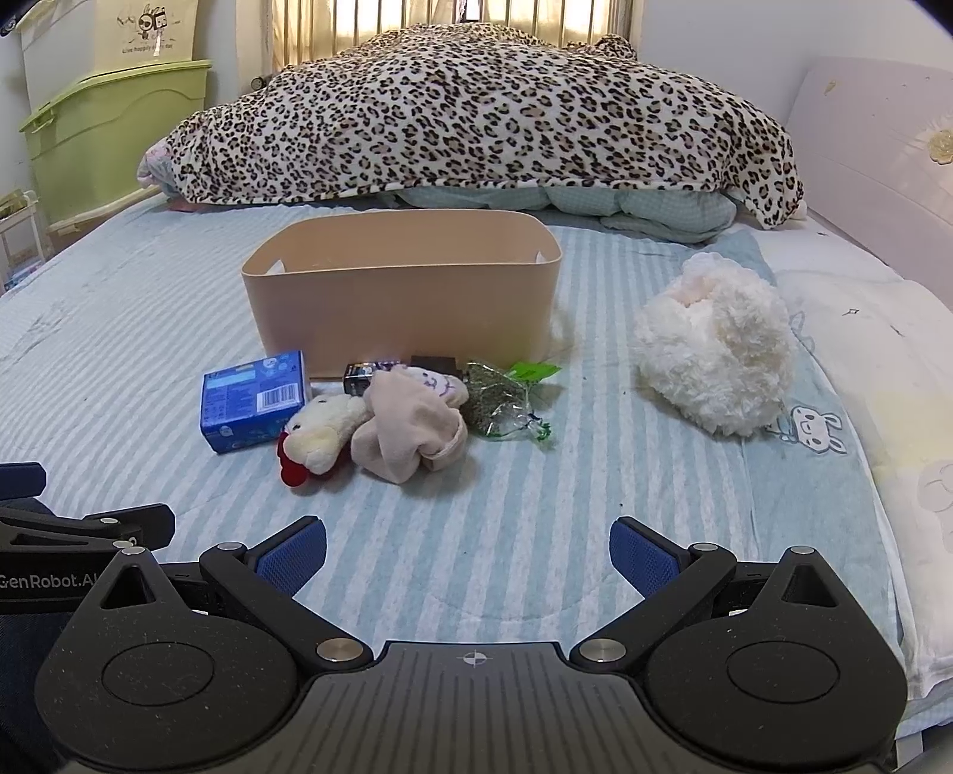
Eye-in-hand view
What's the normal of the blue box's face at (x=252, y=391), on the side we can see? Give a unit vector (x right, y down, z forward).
[0.06, -0.64, -0.77]
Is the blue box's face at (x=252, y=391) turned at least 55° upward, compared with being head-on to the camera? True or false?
false
